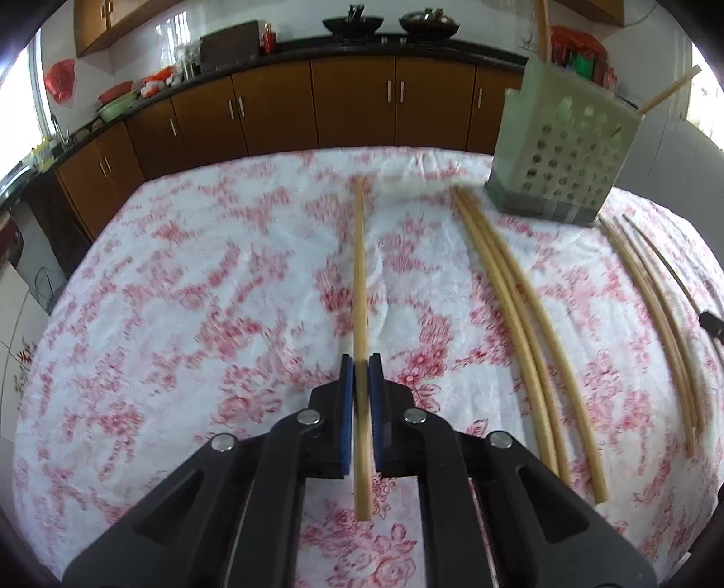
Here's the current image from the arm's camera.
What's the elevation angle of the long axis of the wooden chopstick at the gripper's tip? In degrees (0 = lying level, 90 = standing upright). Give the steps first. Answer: Ends: upper (358, 177); lower (363, 521)
Axis, lower to upper (right, down, forward): x=-0.02, y=-0.75, z=0.66
Up: x=-0.02, y=-0.62, z=-0.78
Result: 3°
